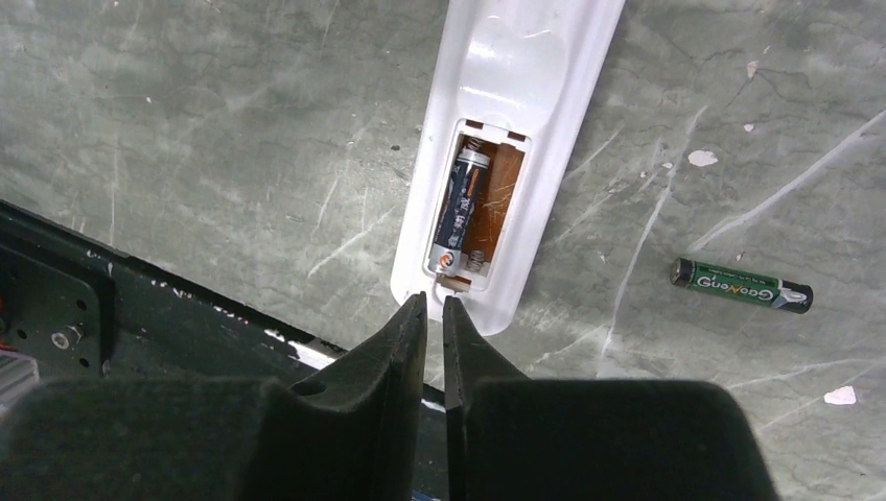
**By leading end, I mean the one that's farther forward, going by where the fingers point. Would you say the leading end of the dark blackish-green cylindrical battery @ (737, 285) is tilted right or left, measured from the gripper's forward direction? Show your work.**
Ends: left (672, 270); right (812, 302)
Axis, right to left (right, down, forward): x=-0.95, y=-0.23, z=0.19
Fingers: x=0.02, y=-0.77, z=0.64
Result: left

